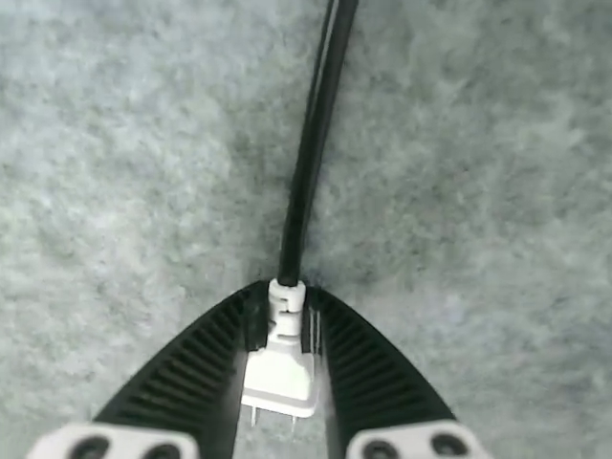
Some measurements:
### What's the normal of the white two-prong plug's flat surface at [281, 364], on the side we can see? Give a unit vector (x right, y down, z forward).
[-0.07, 0.43, -0.90]

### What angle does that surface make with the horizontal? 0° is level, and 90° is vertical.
6°

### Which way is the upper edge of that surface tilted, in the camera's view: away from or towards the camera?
Towards

